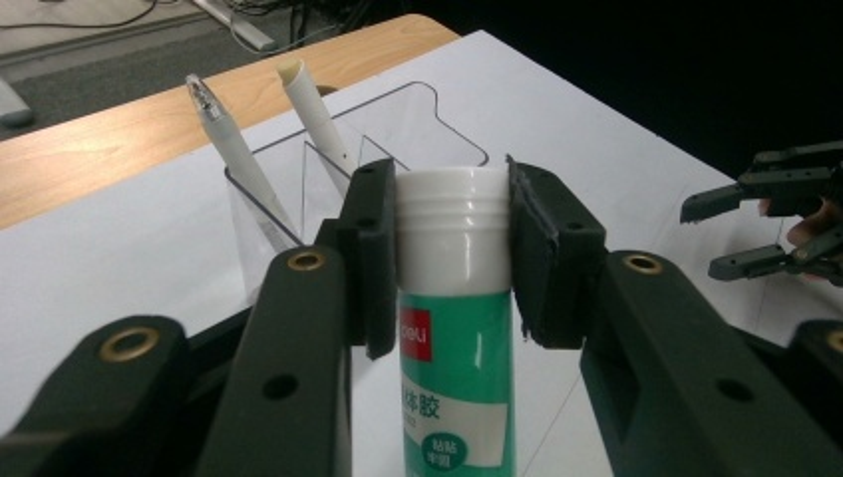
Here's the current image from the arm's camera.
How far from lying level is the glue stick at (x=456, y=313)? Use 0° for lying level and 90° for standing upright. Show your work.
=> Ends: upper (x=445, y=167); lower (x=469, y=476)
Axis, lower to upper (right, down, forward): (-0.07, -1.00, 0.02)
Up: (0.23, -0.62, -0.75)
Result: 35 deg
